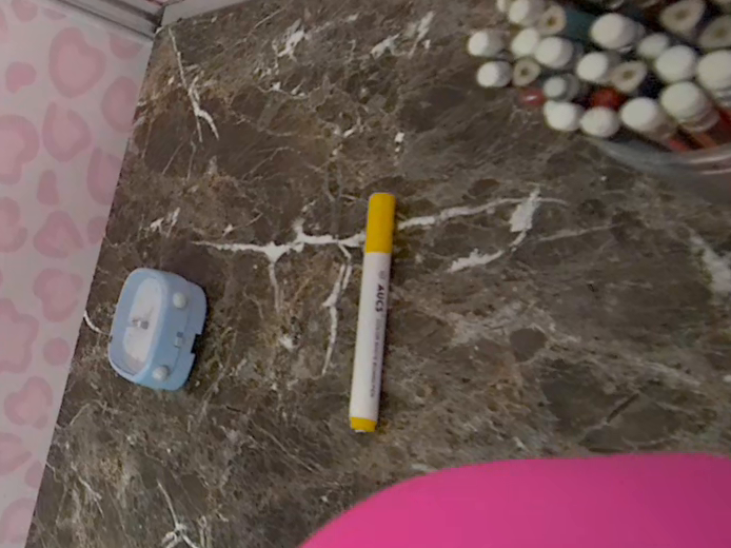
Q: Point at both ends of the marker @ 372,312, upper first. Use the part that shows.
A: 382,193 and 362,432
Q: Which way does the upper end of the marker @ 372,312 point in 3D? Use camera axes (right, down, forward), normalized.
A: (0.08, -0.97, 0.21)
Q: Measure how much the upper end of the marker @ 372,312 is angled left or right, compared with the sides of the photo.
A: 5 degrees right.
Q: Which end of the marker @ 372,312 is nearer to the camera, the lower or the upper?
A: Lower.
